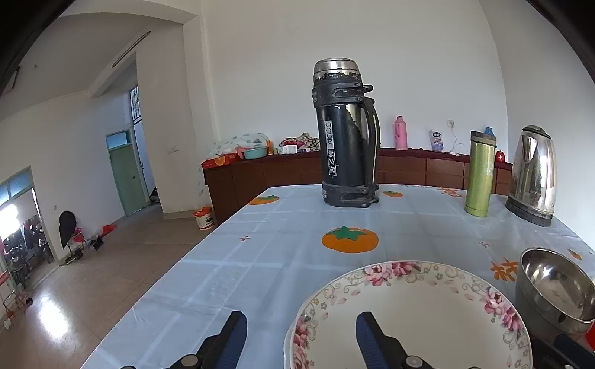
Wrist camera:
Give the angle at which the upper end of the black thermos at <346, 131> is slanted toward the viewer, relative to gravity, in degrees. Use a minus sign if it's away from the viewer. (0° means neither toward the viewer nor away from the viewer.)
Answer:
0
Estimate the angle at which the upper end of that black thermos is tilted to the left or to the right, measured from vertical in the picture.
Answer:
to the left by 7°
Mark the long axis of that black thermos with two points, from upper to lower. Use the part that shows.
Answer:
<335, 57> and <353, 207>
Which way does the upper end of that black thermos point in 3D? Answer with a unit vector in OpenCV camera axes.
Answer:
[-0.14, -0.97, -0.20]
